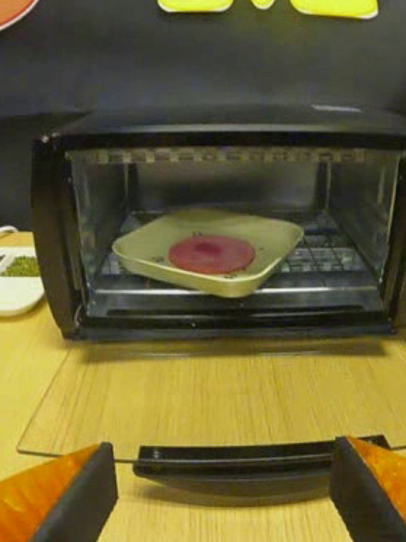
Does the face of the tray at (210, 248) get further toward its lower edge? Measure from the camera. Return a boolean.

false

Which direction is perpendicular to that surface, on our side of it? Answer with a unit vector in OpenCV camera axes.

x=0.00, y=-0.83, z=-0.55

